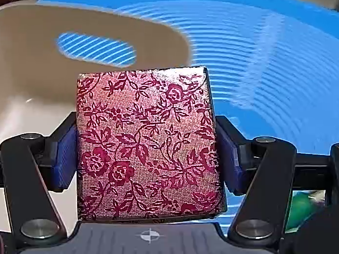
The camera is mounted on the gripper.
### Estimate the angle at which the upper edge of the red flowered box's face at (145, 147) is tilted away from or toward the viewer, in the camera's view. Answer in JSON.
{"direction": "away", "degrees": 12}

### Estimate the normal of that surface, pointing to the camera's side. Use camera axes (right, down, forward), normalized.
x=0.01, y=-0.26, z=-0.96

